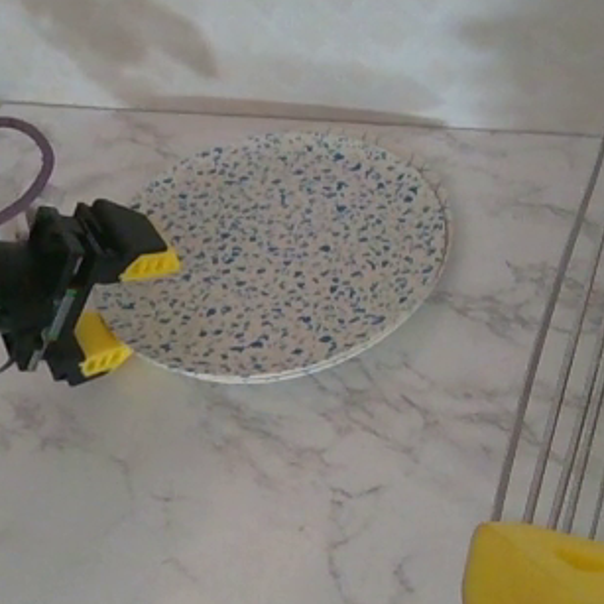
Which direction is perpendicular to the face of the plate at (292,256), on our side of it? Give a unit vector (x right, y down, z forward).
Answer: (-0.20, -0.64, -0.74)
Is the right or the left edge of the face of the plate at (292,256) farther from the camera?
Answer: Left.
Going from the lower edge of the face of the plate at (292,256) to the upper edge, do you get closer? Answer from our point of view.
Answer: No.
